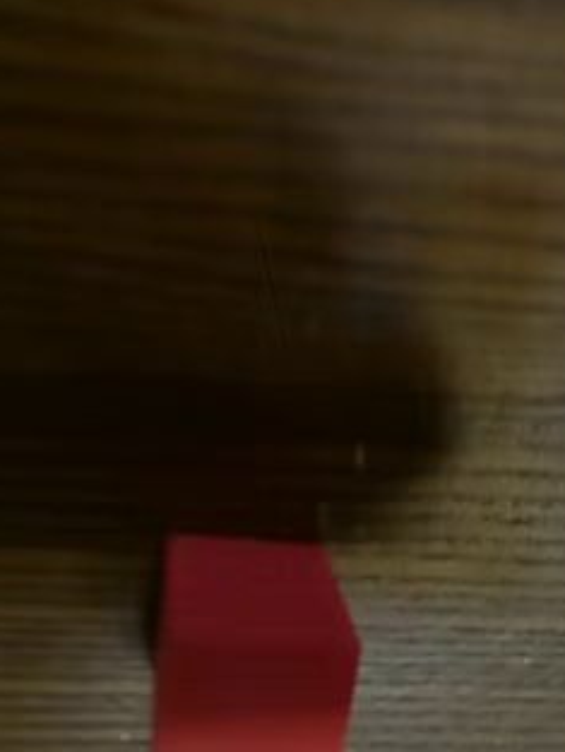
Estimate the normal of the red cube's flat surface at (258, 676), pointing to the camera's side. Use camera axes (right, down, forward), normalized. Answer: x=0.10, y=0.18, z=-0.98
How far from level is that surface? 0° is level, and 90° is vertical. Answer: 3 deg
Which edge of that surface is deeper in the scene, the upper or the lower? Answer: The lower edge
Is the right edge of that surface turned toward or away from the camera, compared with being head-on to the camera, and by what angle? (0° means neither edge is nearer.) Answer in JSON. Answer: {"direction": "away", "degrees": 5}
